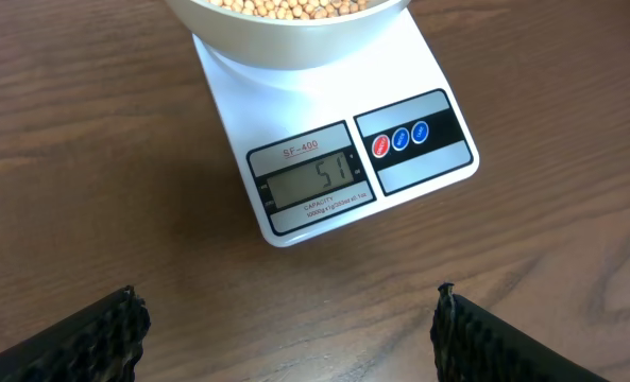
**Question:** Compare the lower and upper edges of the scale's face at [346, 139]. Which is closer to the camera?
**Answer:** Lower

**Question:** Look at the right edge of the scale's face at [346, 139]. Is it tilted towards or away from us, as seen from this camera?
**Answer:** Away

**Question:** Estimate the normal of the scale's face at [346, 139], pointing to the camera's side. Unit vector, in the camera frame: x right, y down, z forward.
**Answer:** x=0.15, y=-0.15, z=-0.98

